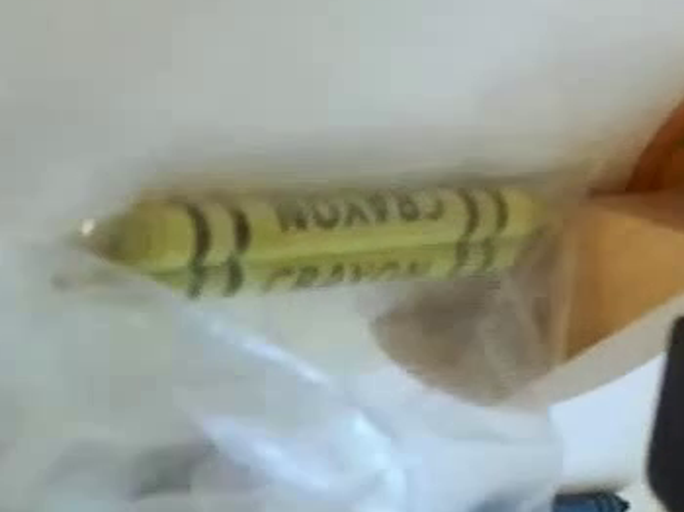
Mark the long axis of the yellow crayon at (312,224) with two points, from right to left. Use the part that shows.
(544,207) and (94,240)

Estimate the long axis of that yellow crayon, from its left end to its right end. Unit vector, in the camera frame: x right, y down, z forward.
x=0.68, y=-0.07, z=0.73

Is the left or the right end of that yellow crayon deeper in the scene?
Right.

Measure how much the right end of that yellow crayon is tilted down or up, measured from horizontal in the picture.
4° up.

